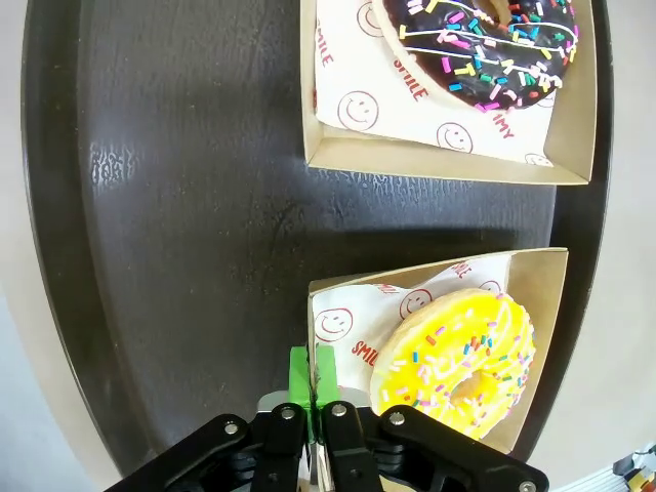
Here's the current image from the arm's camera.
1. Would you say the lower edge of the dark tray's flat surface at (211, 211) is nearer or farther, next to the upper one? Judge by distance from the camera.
Farther.
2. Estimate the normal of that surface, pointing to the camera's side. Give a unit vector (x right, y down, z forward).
(0.08, 0.29, -0.95)
